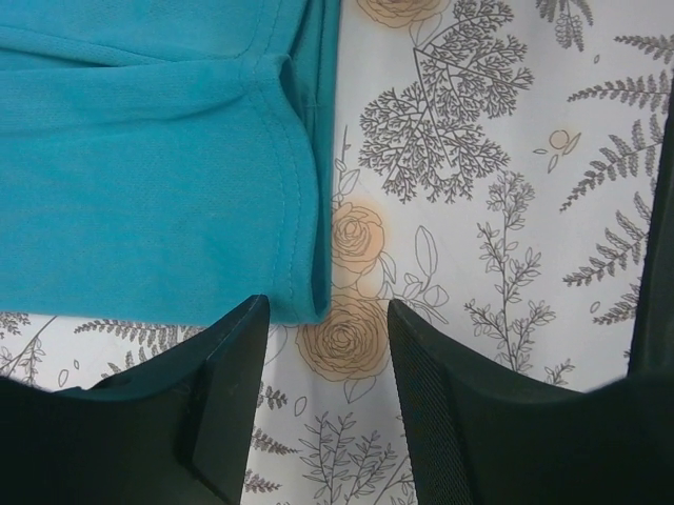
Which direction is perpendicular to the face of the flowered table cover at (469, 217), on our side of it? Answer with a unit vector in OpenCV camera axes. [-0.07, 0.04, -1.00]
